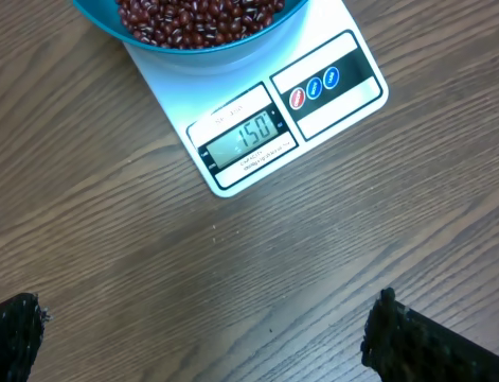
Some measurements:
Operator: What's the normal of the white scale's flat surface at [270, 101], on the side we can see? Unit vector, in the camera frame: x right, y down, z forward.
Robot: [0.11, 0.14, -0.98]
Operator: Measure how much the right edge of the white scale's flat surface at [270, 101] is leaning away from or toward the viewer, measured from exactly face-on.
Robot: Away by 9 deg
